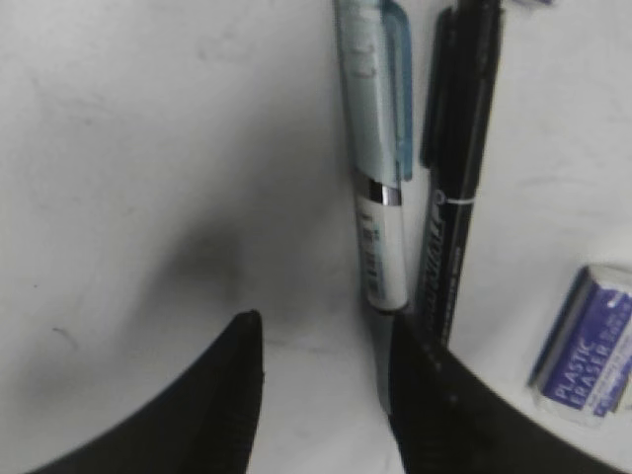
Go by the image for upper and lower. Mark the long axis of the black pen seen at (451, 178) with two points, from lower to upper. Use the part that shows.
(431, 341) and (474, 0)
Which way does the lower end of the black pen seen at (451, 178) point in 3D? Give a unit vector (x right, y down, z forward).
x=-0.01, y=0.91, z=0.42
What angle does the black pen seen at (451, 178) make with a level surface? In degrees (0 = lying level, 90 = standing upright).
2°
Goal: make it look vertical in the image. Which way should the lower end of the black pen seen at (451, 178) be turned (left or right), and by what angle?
turn it right by 7°
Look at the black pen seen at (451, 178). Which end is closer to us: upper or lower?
upper
